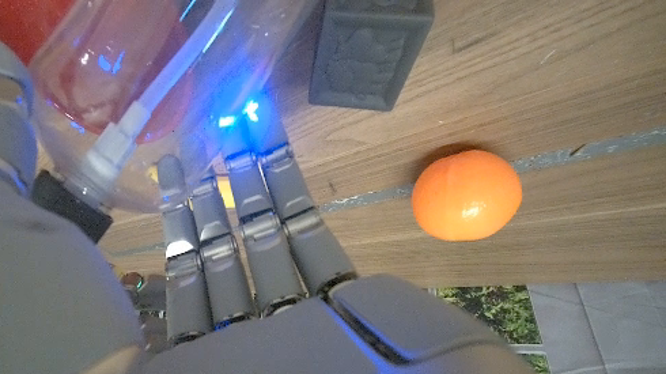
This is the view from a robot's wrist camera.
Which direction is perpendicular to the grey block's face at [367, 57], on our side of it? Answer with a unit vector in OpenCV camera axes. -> [-0.09, 0.78, -0.62]
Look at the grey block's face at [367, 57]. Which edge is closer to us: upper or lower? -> the upper edge
